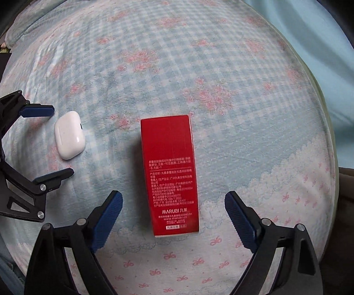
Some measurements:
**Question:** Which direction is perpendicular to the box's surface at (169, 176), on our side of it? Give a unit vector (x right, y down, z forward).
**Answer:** (0.06, -0.08, -1.00)

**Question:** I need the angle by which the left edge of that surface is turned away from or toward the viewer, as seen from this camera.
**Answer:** Toward the viewer by 1 deg

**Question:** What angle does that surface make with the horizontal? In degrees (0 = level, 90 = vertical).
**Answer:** 1 deg

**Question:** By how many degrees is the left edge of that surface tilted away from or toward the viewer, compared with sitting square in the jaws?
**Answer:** Toward the viewer by 2 deg

